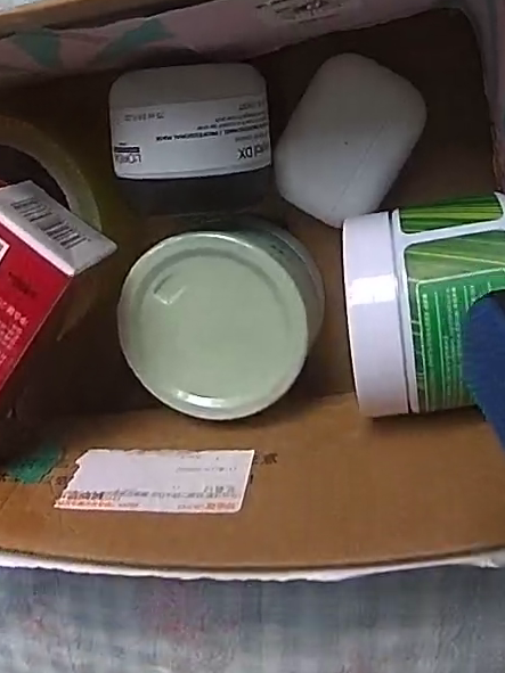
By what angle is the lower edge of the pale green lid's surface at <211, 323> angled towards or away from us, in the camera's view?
Away by 18 degrees
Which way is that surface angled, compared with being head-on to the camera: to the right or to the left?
Left
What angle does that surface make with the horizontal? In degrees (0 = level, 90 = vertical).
3 degrees
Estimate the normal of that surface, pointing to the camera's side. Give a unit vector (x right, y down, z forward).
[-0.26, 0.31, -0.92]
